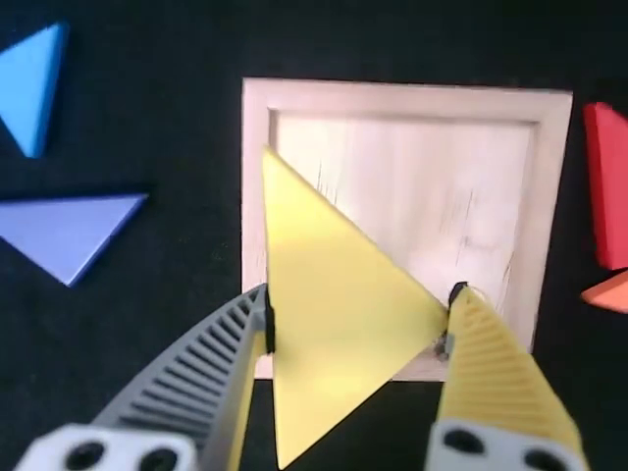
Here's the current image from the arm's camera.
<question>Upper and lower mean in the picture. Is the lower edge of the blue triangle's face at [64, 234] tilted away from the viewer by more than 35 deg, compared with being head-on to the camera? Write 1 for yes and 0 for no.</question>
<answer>0</answer>
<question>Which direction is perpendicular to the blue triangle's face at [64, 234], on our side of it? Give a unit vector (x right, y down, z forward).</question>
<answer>(0.06, 0.26, -0.96)</answer>
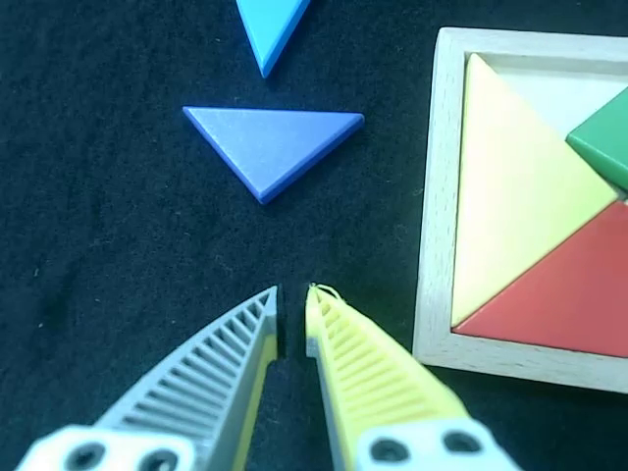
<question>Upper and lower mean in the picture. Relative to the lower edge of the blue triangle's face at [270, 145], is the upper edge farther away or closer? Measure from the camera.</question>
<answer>farther away</answer>
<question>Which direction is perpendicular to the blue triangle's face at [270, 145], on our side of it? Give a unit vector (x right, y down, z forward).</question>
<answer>(-0.07, -0.23, -0.97)</answer>
